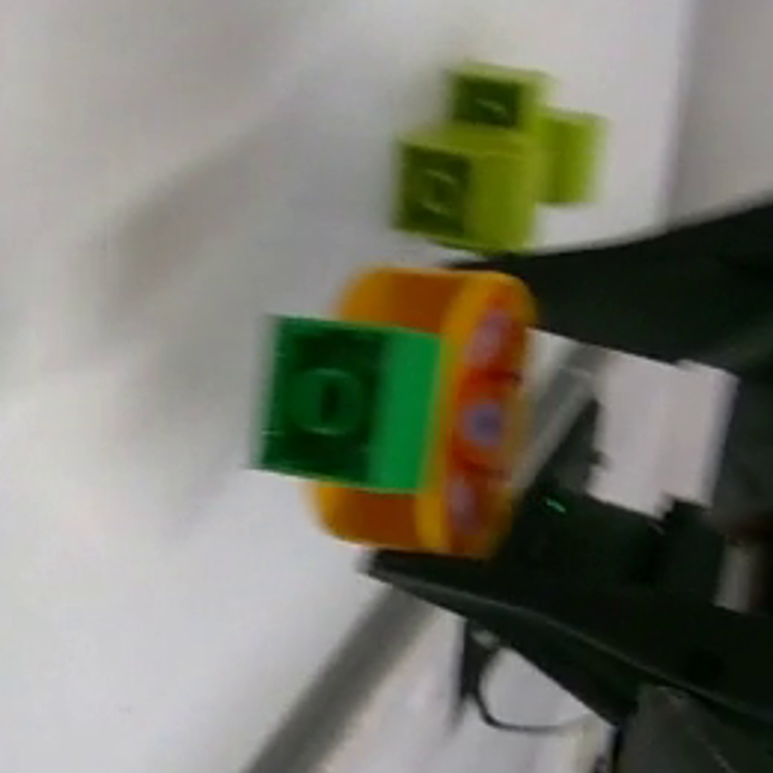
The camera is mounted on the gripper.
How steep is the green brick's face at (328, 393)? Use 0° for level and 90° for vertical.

87°.

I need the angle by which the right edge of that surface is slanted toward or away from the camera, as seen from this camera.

24° toward the camera.

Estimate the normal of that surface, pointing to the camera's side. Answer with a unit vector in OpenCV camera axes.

x=-0.36, y=-0.05, z=-0.93

